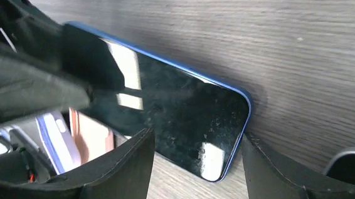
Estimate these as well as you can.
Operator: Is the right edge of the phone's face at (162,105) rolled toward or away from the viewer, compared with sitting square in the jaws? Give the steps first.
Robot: Normal (right, down, forward): x=-0.49, y=0.27, z=-0.83
Line between the fingertips: x=1.00, y=0.01, z=-0.10
Result: Toward
